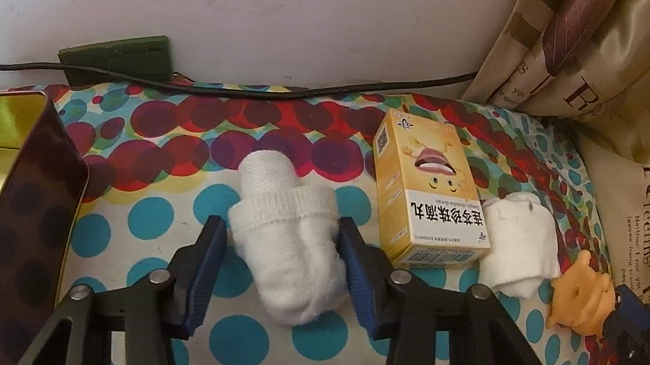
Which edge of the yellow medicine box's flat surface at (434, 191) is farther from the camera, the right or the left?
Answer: The right edge
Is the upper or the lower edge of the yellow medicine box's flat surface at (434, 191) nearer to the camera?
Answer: The lower edge
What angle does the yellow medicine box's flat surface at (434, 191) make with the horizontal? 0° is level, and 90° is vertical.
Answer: 0°
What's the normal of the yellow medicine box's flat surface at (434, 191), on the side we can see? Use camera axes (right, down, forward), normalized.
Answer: [0.25, -0.54, -0.80]
